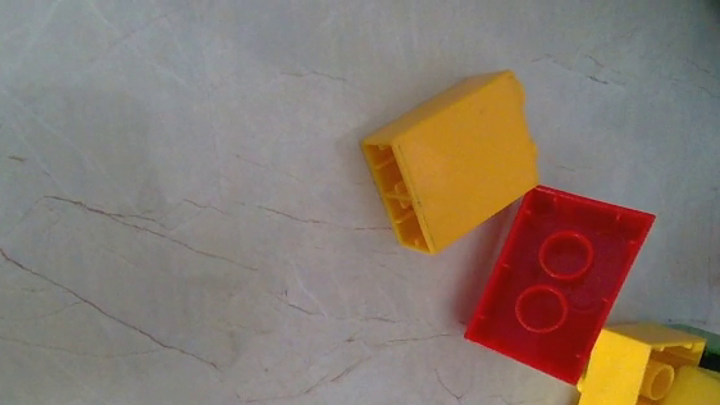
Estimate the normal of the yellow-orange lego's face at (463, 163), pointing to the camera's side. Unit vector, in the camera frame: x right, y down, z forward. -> [0.48, 0.08, -0.87]
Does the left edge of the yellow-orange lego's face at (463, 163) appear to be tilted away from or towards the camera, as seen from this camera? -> towards
